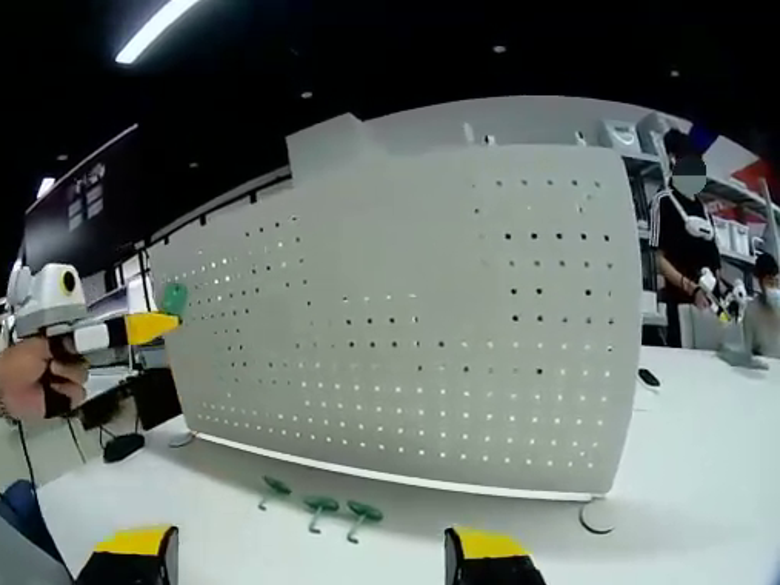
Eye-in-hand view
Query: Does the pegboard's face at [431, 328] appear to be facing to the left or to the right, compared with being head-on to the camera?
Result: left
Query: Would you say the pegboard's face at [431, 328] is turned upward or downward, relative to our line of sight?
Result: down
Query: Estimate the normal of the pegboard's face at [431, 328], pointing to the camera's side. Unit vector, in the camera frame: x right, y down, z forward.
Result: [-0.33, 0.09, -0.94]
